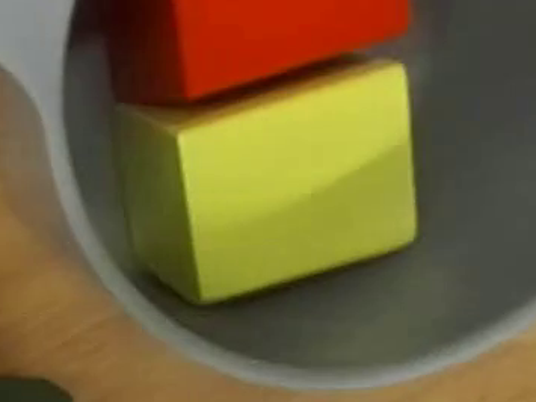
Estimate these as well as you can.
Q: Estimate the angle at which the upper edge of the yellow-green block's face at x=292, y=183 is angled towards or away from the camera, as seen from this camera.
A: Towards by 10°
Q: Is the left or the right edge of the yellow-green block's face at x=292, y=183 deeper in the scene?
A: Right
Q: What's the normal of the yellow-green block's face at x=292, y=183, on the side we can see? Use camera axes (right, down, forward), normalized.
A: [0.40, 0.16, -0.90]
